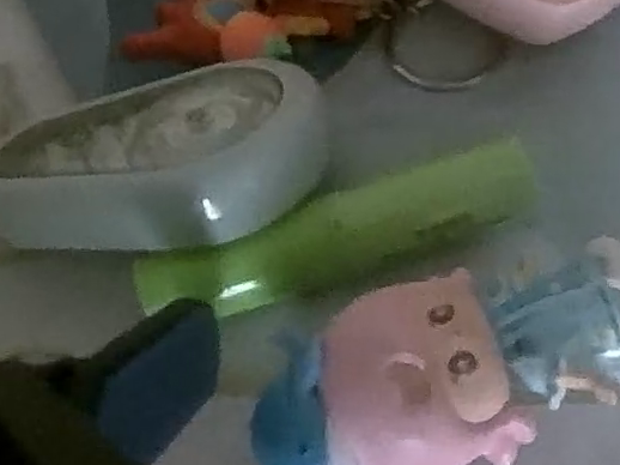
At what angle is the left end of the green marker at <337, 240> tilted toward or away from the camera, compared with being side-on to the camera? away by 1°
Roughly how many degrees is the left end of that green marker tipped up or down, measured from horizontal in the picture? down by 19°
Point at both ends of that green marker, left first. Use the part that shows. <142, 308> and <532, 169>
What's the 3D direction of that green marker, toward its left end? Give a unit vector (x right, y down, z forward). x=-0.94, y=0.33, z=0.04
